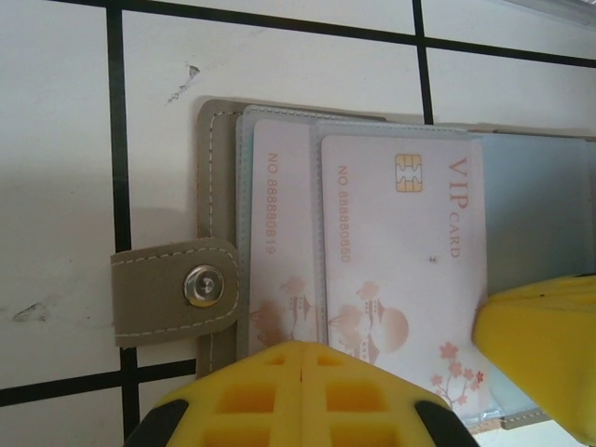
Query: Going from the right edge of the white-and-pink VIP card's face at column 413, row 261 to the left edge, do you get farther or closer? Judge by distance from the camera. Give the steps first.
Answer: Normal (right, down, forward): [0.33, -0.09, -0.94]
Result: closer
